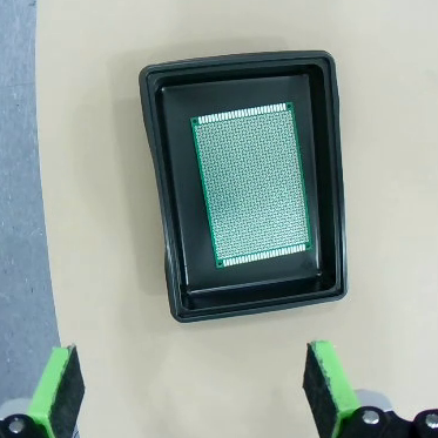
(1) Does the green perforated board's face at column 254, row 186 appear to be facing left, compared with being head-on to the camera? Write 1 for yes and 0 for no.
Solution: 0
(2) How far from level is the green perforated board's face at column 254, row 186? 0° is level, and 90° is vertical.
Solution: 1°
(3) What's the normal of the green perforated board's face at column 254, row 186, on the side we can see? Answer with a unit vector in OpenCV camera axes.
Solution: x=0.10, y=0.21, z=-0.97
